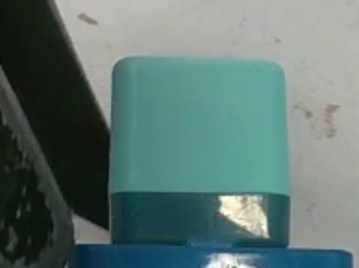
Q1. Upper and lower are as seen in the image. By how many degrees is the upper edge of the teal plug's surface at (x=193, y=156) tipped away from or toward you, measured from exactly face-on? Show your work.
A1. Normal (right, down, forward): x=0.08, y=-0.30, z=-0.95
Result: 16 degrees away from me.

